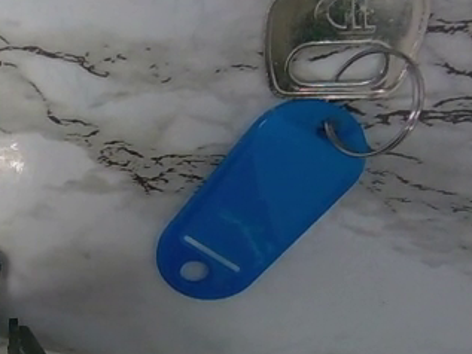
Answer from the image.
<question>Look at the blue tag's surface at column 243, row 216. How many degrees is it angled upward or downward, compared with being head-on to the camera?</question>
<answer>26° downward</answer>
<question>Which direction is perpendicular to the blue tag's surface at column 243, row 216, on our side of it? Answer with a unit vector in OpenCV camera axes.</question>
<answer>x=0.01, y=0.38, z=-0.93</answer>
